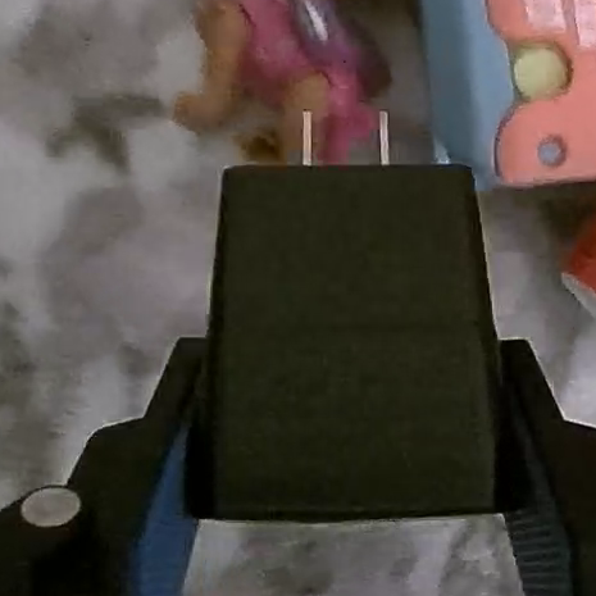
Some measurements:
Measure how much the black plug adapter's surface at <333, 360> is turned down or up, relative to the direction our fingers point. up by 41 deg
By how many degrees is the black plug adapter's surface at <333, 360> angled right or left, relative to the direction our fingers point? left by 5 deg
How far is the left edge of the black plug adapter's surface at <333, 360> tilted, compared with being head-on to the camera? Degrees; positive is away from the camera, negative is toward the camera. 4
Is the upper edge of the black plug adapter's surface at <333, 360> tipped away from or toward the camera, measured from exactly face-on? away
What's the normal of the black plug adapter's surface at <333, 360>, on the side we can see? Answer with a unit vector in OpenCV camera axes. (-0.11, -0.26, -0.96)
